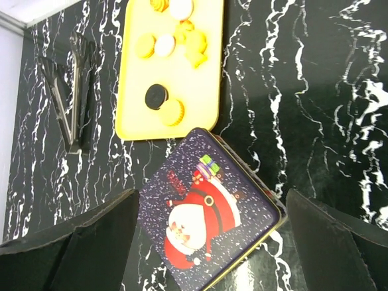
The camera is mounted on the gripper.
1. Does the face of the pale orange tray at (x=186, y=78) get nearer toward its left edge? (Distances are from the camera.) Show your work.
Normal (right, down, forward): x=-0.53, y=-0.16, z=-0.84
Result: No.
